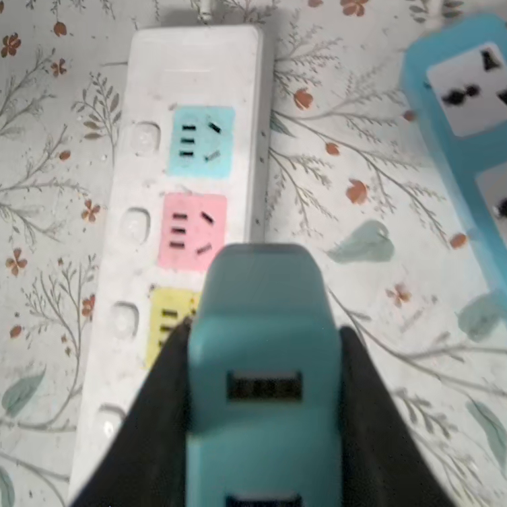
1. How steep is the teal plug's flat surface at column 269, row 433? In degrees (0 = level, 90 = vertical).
19°
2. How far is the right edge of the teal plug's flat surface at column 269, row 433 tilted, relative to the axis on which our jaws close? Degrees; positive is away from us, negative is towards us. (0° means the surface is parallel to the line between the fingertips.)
0
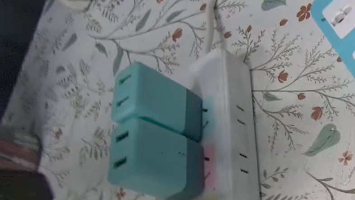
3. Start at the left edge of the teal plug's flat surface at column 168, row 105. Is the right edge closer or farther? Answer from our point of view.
Farther
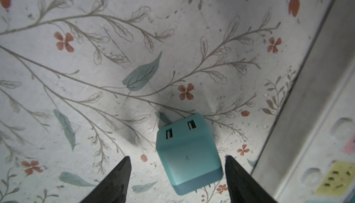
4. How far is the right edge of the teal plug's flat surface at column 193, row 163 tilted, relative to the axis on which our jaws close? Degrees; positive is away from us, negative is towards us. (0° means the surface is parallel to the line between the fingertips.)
6
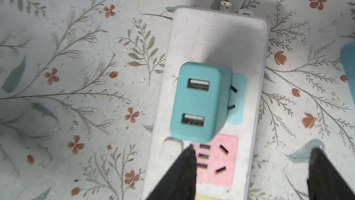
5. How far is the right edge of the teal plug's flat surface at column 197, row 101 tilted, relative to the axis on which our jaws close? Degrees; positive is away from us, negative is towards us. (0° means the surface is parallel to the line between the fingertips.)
-1
